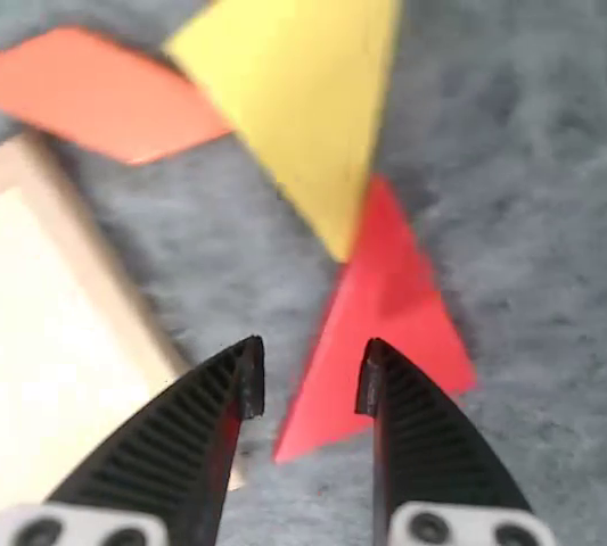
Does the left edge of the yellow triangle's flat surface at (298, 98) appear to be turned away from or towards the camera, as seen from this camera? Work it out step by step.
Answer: Normal (right, down, forward): [0.22, 0.42, -0.88]
Result: Towards
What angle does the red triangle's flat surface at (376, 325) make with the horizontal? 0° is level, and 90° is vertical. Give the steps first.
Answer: Normal (right, down, forward): [-0.04, 0.34, -0.94]
Up: [-0.06, 0.36, -0.93]
Result: 2 degrees
